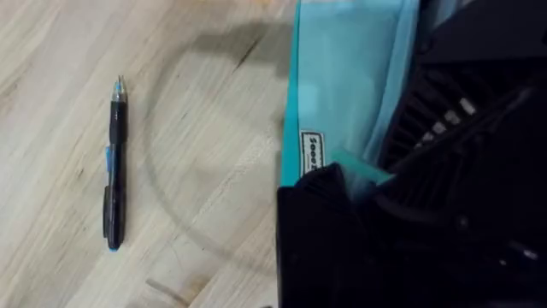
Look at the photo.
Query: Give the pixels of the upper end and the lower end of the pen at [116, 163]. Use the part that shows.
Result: [120, 76] and [112, 251]
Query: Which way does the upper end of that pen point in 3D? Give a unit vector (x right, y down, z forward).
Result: (0.13, -0.98, -0.16)
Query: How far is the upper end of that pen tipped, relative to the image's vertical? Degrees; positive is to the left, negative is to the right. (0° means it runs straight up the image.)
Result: -2
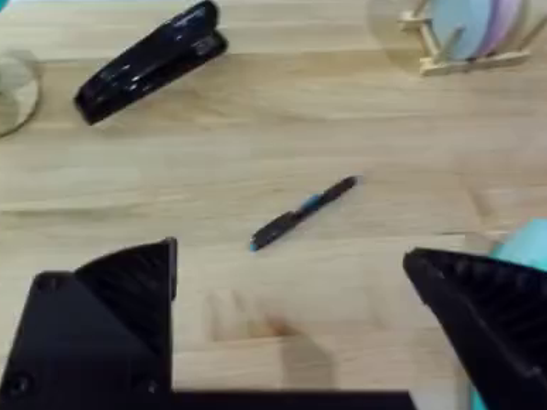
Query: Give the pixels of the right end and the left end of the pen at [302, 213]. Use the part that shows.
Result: [357, 178] and [248, 246]
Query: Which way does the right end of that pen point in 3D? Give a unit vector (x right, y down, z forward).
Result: (0.79, -0.49, 0.36)
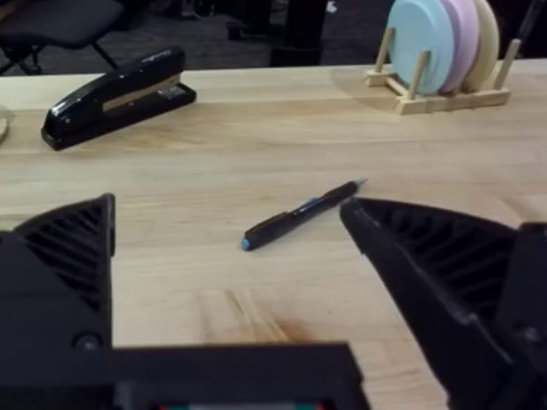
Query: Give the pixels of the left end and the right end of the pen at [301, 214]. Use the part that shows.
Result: [240, 245] and [366, 180]
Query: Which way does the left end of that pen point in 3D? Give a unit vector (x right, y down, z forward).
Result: (-0.70, 0.37, -0.62)
